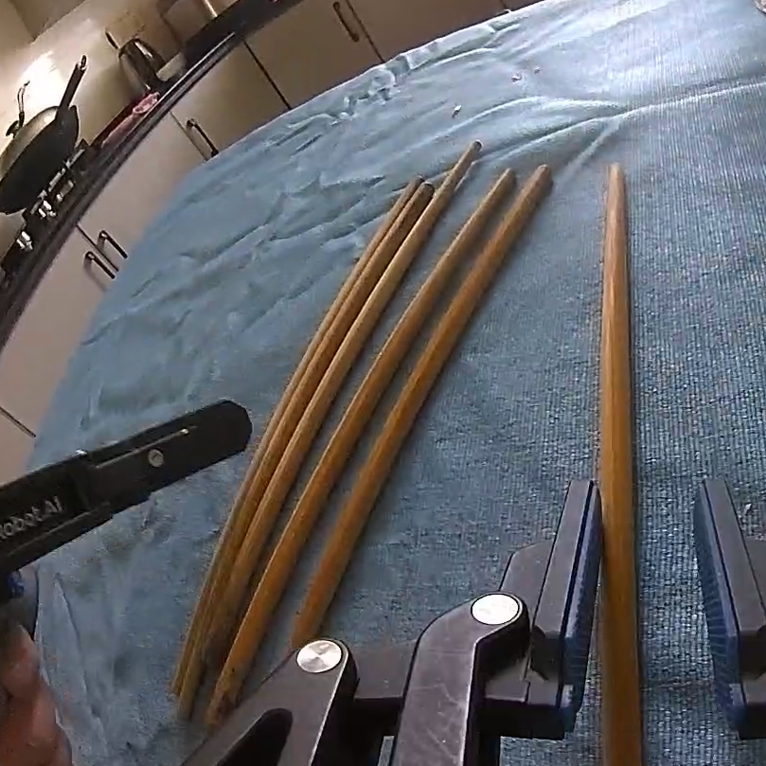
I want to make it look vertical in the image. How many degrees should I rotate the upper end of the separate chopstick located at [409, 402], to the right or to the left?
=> turn it left by 28 degrees
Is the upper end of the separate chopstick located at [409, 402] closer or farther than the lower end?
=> farther
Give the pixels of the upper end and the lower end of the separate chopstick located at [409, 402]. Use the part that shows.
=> [548, 167] and [297, 648]
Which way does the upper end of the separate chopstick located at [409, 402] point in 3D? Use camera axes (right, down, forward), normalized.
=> [0.48, -0.84, 0.26]
